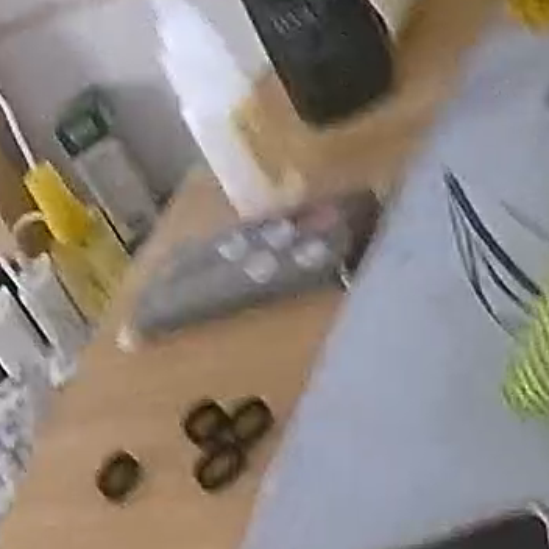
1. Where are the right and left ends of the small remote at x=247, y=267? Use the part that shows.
x=384, y=217 and x=113, y=322
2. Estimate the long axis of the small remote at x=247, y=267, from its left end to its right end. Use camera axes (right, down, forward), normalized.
(0.84, -0.27, -0.46)
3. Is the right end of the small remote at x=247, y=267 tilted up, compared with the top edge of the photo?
yes
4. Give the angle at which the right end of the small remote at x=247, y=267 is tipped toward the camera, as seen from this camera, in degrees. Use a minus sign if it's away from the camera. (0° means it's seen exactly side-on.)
29
